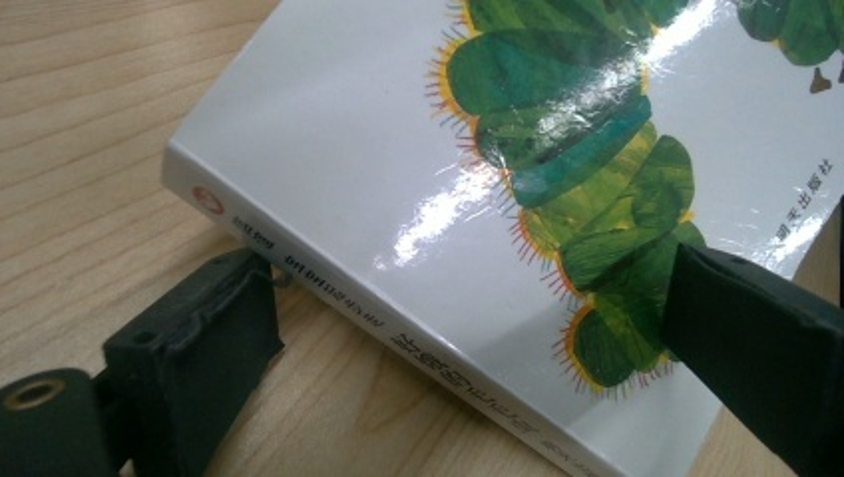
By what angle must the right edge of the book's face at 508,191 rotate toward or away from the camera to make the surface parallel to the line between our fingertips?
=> turn it toward the camera by 16 degrees
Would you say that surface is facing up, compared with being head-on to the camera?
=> yep
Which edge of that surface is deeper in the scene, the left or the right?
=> right
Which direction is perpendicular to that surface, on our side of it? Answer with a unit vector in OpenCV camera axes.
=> (0.28, -0.13, -0.95)
